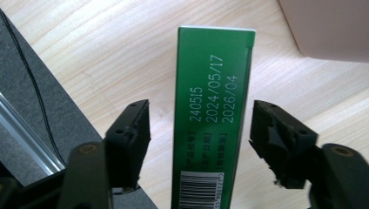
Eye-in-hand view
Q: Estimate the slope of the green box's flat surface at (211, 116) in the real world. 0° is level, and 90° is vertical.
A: 2 degrees
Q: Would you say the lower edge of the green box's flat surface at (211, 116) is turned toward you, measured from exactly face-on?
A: no
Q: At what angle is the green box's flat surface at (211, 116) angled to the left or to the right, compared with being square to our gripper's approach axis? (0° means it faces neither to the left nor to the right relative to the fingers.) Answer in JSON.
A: {"direction": "none", "degrees": 0}
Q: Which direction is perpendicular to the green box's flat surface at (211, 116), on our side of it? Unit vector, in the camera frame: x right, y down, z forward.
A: [0.00, 0.27, -0.96]
